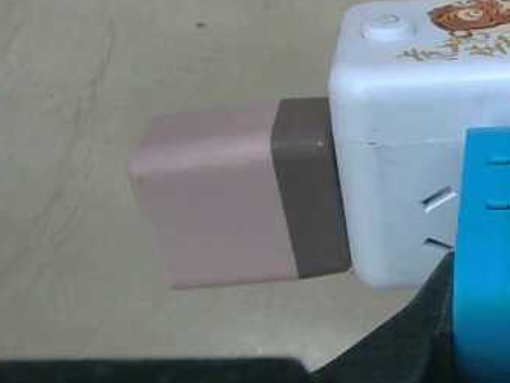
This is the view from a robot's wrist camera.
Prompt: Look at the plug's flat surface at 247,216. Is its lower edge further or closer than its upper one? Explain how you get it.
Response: Normal (right, down, forward): [-0.25, 0.48, -0.84]
Result: further

